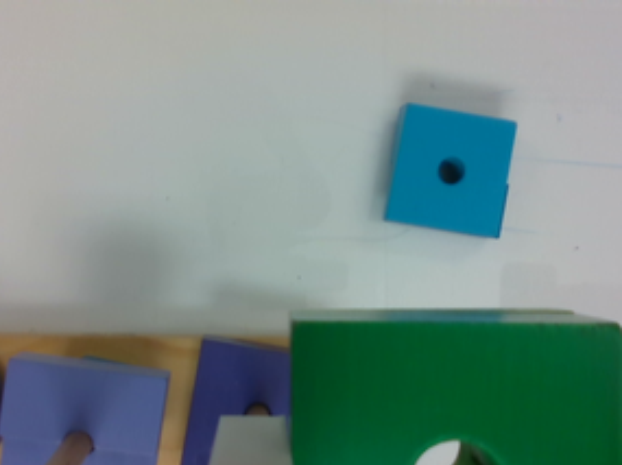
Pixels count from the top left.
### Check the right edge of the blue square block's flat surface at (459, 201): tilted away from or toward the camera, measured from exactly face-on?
away

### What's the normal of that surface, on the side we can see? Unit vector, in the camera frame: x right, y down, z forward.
(0.09, 0.01, -1.00)

